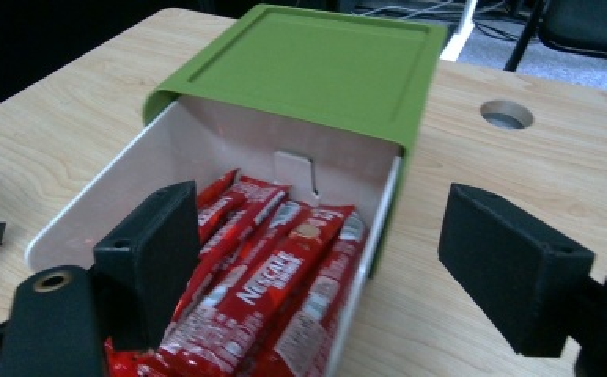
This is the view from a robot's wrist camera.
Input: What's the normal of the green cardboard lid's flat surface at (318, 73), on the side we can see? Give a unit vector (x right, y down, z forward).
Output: x=-0.02, y=-0.66, z=-0.75
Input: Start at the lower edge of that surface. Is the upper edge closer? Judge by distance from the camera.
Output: No
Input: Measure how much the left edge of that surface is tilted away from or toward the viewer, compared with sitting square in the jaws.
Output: Away by 4 deg
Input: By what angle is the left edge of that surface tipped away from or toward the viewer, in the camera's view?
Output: 0 deg
